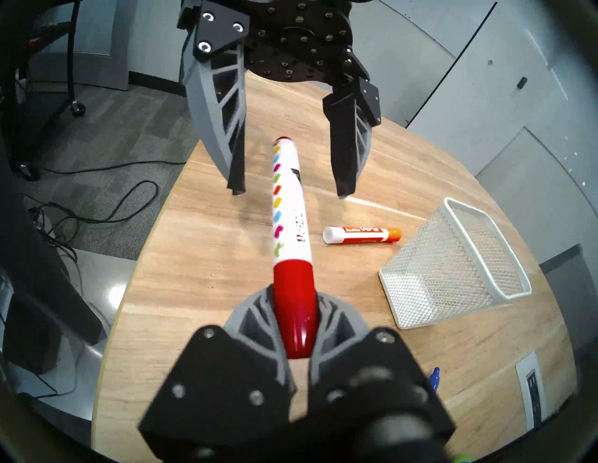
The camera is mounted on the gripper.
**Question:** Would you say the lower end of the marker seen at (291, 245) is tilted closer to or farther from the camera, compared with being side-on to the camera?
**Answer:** Closer

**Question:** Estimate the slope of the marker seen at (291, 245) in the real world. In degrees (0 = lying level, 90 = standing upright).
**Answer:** 2°

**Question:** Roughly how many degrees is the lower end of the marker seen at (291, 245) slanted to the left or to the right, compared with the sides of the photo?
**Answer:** Right by 3°

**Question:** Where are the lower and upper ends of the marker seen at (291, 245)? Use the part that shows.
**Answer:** (298, 358) and (285, 136)

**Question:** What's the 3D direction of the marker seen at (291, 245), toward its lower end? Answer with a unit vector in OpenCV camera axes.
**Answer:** [0.07, 0.82, -0.58]

